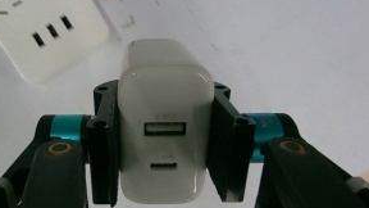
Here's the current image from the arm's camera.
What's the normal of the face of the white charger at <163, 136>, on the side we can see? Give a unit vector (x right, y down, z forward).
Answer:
[0.19, 0.30, -0.94]
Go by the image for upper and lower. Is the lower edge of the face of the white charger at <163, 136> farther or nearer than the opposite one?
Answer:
Farther.
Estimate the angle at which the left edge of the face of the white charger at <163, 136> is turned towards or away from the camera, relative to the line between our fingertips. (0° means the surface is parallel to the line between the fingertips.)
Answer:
1° towards.
